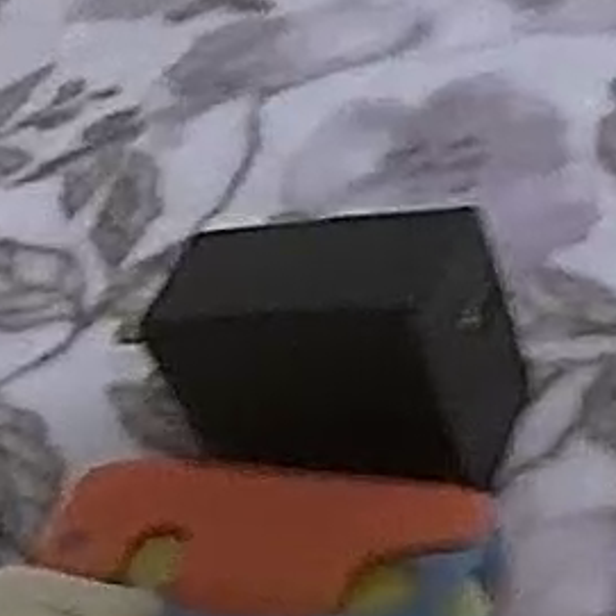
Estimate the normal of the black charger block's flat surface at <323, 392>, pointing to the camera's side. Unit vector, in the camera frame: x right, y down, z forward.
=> [-0.42, 0.52, -0.74]
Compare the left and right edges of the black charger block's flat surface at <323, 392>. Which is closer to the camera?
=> The right edge
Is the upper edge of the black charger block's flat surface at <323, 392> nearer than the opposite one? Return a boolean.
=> True
